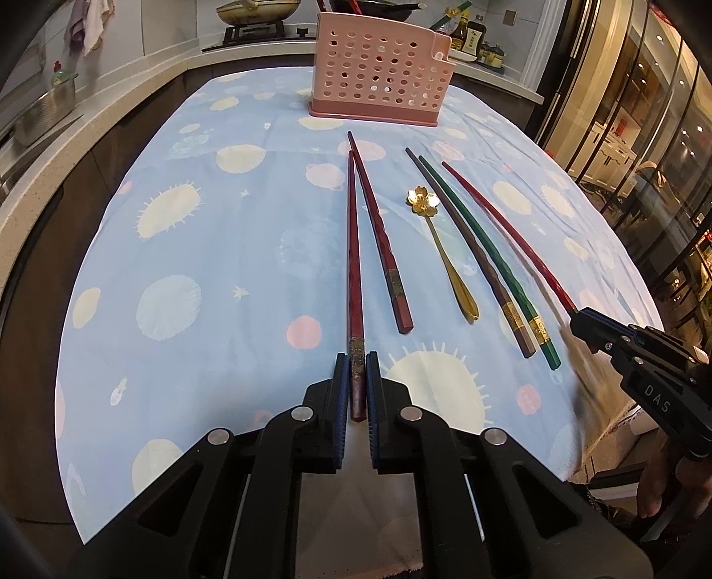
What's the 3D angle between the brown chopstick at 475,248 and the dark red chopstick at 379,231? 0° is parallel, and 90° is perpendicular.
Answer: 5 degrees
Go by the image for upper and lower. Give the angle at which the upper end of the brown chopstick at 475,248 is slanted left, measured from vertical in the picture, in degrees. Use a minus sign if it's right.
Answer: 31
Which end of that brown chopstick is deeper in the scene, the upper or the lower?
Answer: upper
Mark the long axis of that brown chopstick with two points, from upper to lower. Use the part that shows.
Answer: 406,147 and 530,356
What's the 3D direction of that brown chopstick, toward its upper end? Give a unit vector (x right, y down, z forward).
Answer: (-0.23, -0.83, 0.51)
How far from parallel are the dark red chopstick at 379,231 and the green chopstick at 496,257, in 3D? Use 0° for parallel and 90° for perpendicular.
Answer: 8 degrees
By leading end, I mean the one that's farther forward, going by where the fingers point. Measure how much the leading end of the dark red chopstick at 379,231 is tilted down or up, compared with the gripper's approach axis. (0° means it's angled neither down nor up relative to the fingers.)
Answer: 42 degrees up
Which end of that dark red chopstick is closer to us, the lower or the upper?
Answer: lower
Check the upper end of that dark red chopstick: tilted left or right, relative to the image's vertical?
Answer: left
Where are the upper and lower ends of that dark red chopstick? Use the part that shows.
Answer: 348,131 and 407,333
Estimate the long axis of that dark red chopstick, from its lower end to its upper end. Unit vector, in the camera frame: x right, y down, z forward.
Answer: (-0.15, -0.83, 0.53)
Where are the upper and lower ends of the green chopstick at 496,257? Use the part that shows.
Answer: 419,156 and 556,368
